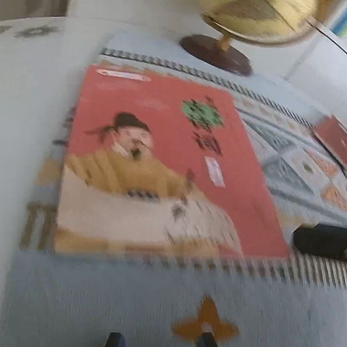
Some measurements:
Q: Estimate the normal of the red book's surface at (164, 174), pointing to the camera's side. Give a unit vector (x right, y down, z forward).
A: x=0.34, y=-0.63, z=-0.69
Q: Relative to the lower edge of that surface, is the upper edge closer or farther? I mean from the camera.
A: Farther
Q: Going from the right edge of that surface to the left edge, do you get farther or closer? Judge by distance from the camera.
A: Closer
